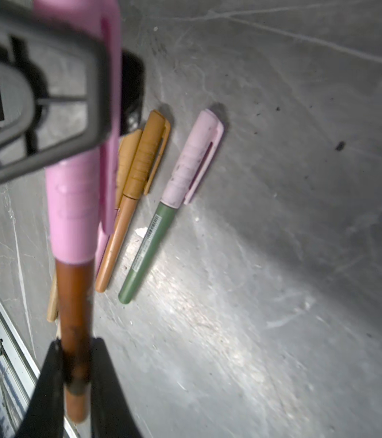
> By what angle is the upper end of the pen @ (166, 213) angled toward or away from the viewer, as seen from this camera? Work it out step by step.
Ends: upper (217, 112); lower (121, 302)
Axis, lower to upper (right, down, forward): (0.46, -0.87, -0.20)
Result: Toward the viewer by 15 degrees.
